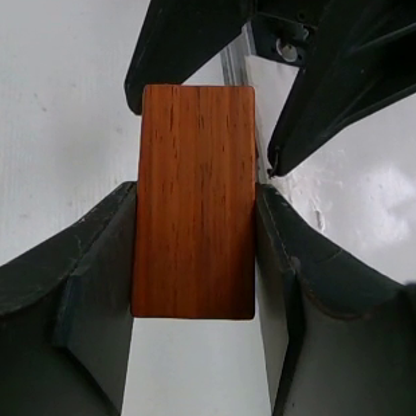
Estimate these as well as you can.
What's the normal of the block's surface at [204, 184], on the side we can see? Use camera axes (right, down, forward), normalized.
(-0.05, -0.19, -0.98)

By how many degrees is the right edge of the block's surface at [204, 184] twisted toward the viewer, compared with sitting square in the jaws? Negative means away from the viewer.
1

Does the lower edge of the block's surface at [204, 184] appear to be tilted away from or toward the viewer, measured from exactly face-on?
Toward the viewer

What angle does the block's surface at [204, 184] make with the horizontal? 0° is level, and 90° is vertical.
38 degrees

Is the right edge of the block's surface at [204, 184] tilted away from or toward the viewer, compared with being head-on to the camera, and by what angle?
Toward the viewer by 3 degrees

